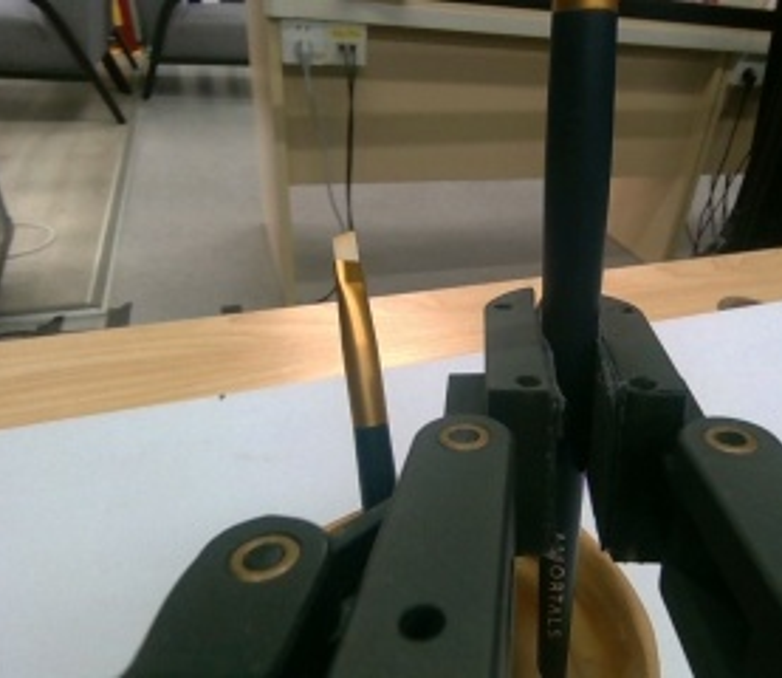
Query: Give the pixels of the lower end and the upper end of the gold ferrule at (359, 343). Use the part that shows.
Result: (371, 426) and (346, 260)
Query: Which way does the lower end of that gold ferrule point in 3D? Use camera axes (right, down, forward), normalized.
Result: x=0.15, y=0.99, z=-0.07
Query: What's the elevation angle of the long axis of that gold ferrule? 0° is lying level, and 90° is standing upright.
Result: 52 deg
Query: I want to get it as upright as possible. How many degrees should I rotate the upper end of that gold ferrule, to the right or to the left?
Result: Turn it to the right by 9 deg
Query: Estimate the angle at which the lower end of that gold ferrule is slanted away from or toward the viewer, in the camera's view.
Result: Toward the viewer by 4 deg
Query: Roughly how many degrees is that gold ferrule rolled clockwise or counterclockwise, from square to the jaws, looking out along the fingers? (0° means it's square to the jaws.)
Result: Counterclockwise by 10 deg
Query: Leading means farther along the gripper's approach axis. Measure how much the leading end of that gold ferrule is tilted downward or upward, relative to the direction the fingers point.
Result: Upward by 70 deg
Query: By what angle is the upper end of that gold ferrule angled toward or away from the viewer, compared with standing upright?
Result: Away from the viewer by 38 deg
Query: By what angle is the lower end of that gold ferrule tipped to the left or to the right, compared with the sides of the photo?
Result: To the right by 9 deg
